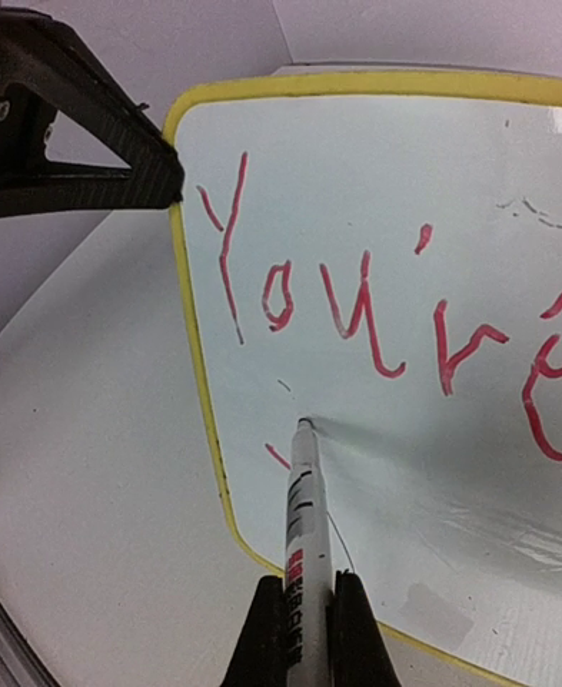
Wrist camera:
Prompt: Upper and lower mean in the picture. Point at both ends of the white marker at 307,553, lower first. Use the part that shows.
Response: 310,686 and 305,420

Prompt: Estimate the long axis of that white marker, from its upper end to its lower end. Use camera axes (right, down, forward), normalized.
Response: [-0.04, 0.28, -0.96]

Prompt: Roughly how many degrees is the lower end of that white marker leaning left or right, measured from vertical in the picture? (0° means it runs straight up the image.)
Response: right by 1 degree

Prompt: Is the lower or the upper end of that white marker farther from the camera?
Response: the upper end

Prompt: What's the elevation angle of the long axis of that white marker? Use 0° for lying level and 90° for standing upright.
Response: 34 degrees

